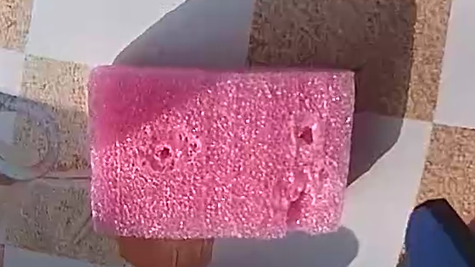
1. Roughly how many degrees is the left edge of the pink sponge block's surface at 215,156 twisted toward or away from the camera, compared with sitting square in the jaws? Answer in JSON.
{"direction": "away", "degrees": 1}
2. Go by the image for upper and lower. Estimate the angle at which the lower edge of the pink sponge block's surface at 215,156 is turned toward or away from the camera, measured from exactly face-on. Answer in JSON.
{"direction": "away", "degrees": 16}
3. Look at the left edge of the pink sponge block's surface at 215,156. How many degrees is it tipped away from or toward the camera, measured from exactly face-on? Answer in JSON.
{"direction": "toward", "degrees": 3}
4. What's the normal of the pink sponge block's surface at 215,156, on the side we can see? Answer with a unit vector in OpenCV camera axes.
(0.09, 0.22, -0.97)
